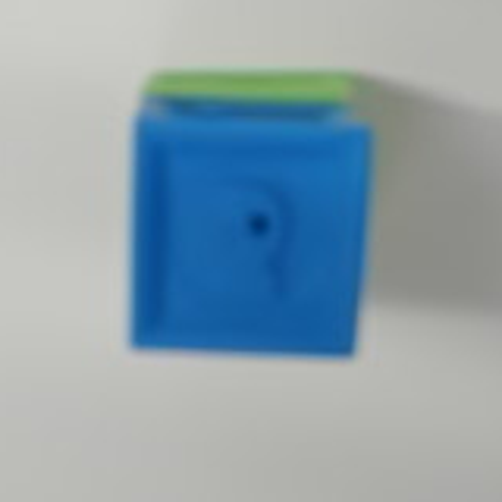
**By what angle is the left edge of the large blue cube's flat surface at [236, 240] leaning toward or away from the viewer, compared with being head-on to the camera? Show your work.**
Normal (right, down, forward): [0.04, 0.12, -0.99]
Result: 2 degrees toward

